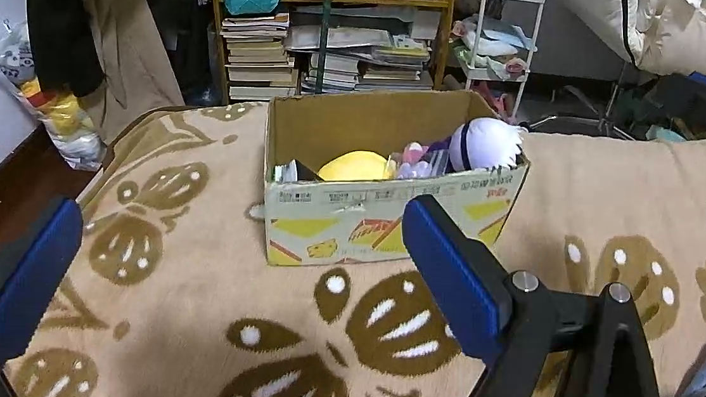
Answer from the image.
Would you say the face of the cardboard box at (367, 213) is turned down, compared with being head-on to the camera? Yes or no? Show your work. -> Normal (right, down, forward): (0.15, 0.71, -0.68)
Result: yes
